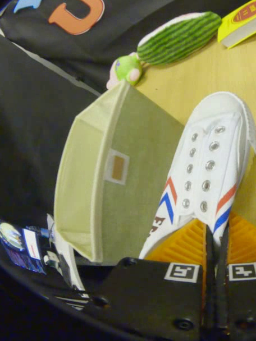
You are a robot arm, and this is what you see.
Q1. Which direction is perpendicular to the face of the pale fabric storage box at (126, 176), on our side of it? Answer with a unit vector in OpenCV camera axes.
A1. (0.61, -0.11, -0.79)

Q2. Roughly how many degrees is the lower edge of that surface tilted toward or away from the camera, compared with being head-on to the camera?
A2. toward by 6 degrees

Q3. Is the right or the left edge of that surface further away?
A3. right

